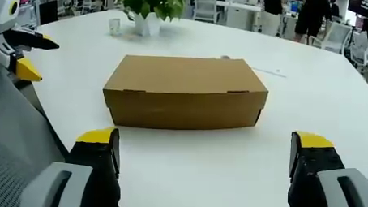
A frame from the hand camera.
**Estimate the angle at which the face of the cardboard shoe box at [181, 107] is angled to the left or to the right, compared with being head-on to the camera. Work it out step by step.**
Normal (right, down, forward): x=0.01, y=0.64, z=-0.77
Result: 0°

